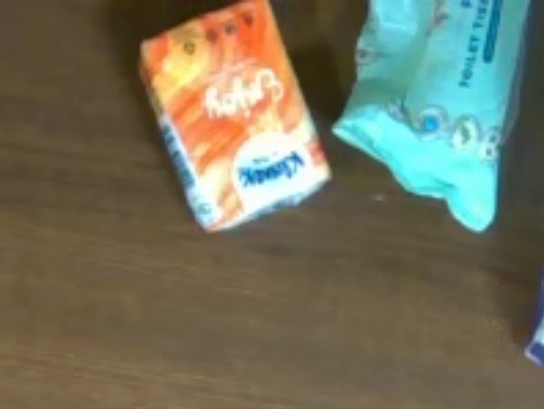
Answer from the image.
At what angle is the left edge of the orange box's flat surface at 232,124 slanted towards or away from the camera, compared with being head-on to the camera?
8 degrees towards the camera

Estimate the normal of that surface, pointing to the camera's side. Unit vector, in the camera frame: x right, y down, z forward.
(0.18, -0.03, -0.98)

